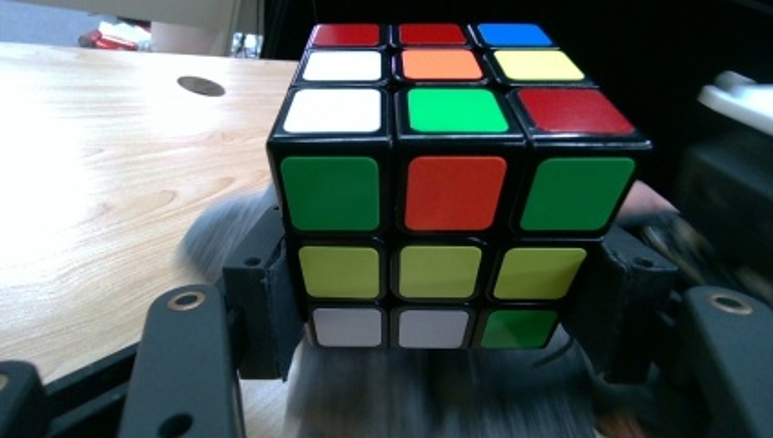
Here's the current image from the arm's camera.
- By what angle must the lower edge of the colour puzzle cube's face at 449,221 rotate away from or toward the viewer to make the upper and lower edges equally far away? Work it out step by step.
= Normal (right, down, forward): [-0.02, 0.63, -0.78]
Result: turn it toward the viewer by 39°
